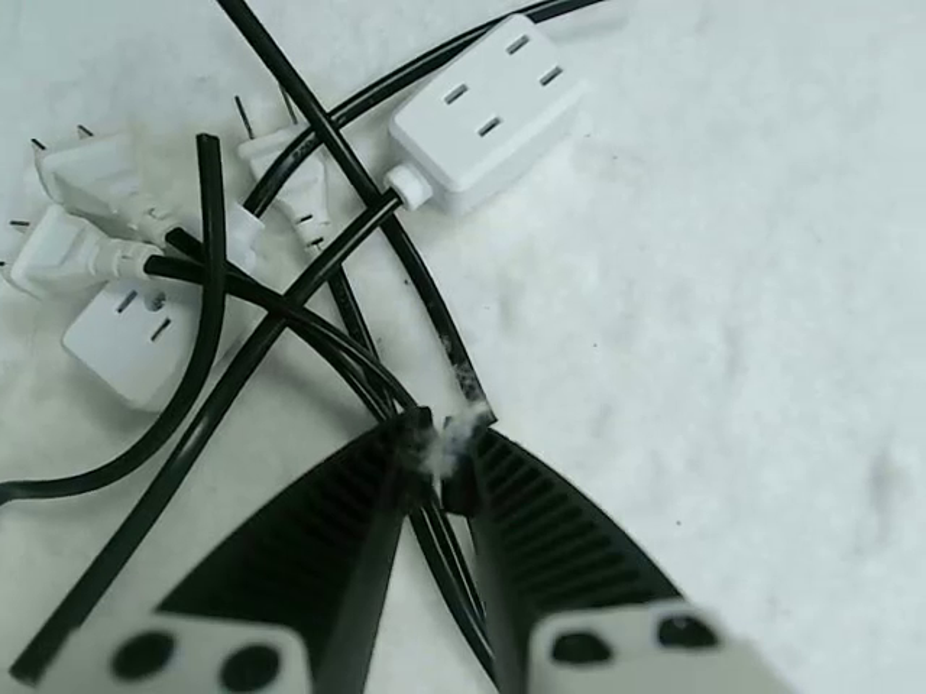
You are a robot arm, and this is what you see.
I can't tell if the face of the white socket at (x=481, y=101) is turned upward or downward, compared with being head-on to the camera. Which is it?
upward
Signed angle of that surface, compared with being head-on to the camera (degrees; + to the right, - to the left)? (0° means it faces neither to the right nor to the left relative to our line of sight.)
0
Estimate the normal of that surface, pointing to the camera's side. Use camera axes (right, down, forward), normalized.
x=-0.02, y=-0.18, z=-0.98
